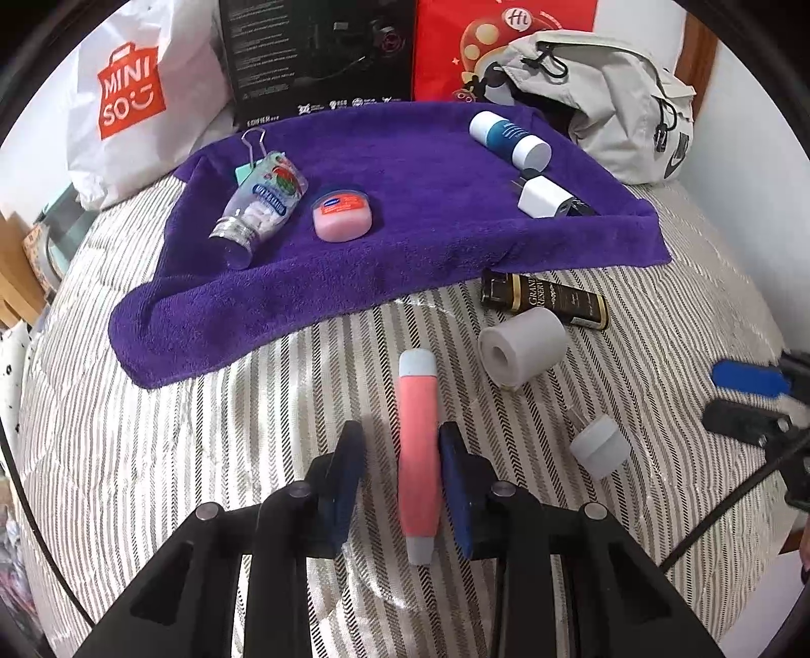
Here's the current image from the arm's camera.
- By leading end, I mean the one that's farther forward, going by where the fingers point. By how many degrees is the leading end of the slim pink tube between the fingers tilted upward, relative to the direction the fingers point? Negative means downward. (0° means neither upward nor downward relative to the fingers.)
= 52
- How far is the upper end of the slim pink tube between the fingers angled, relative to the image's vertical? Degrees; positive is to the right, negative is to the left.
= -1
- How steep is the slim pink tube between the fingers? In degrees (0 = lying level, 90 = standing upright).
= 6°
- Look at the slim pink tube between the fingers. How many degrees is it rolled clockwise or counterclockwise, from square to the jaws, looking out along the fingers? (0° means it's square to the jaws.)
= 0°
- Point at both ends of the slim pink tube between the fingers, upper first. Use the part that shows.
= (416, 348) and (418, 566)
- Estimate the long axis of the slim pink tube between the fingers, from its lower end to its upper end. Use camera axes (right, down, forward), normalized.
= [-0.01, -0.89, 0.45]
